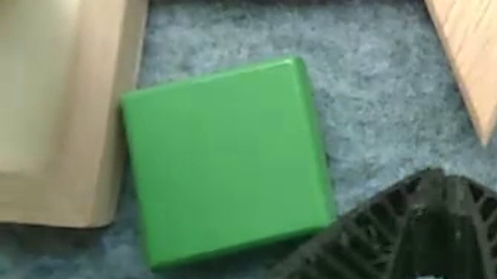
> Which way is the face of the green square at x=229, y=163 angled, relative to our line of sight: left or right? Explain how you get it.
Normal (right, down, forward): x=-0.34, y=-0.06, z=-0.94
Result: left
